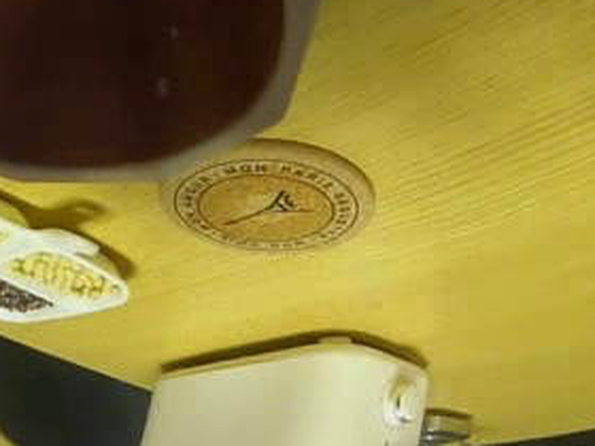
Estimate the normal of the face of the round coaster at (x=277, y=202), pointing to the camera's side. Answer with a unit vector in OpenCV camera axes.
x=-0.05, y=0.85, z=-0.53

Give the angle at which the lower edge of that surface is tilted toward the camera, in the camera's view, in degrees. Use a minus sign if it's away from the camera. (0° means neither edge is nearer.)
-57

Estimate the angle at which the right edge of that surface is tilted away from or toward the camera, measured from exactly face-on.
toward the camera by 5°

